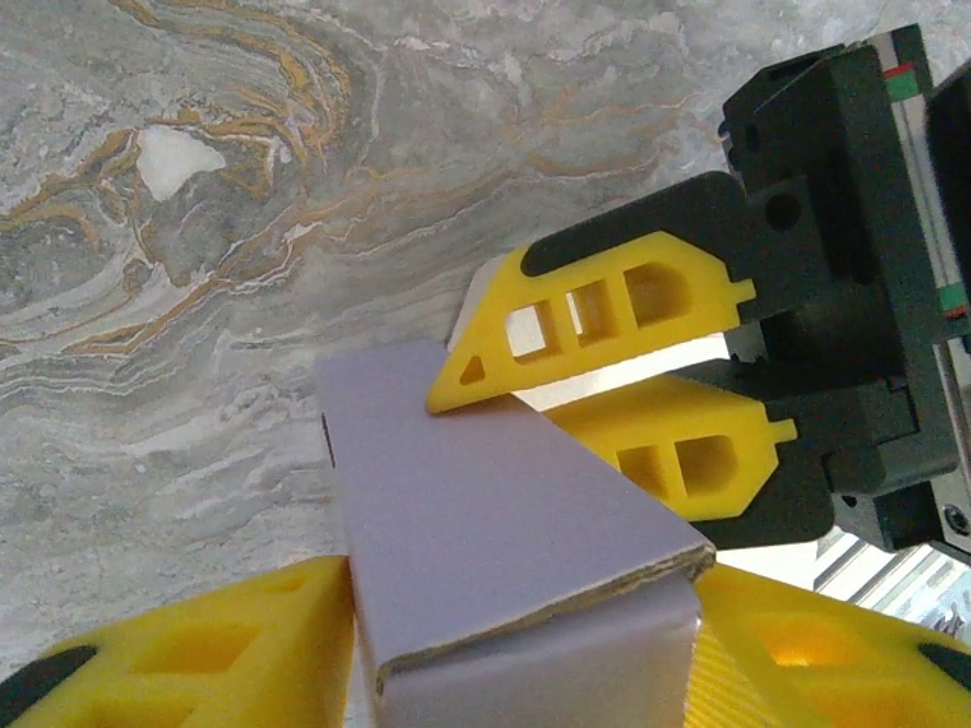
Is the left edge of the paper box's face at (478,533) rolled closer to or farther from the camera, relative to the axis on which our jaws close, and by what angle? 6 degrees farther
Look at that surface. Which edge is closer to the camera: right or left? Right
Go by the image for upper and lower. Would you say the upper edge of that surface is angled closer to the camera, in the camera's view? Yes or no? No
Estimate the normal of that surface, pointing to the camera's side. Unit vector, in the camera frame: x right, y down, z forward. [-0.11, -0.95, -0.28]
